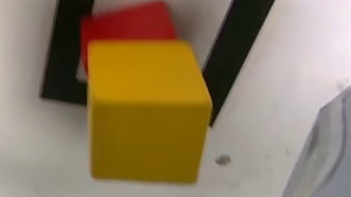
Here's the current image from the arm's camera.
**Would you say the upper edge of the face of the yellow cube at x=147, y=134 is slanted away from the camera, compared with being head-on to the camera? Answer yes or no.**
No.

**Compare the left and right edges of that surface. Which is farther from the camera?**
The right edge.

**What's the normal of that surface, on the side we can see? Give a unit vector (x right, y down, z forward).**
x=0.17, y=0.58, z=-0.80

